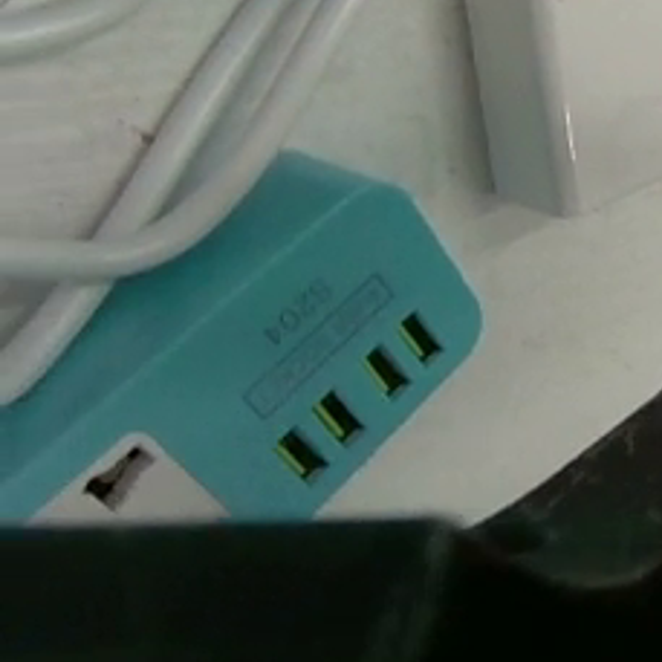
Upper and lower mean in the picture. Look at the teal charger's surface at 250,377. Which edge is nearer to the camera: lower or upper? The upper edge.
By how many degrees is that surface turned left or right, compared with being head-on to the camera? 31° right.
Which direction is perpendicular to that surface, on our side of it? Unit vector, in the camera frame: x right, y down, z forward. x=0.54, y=0.27, z=-0.80
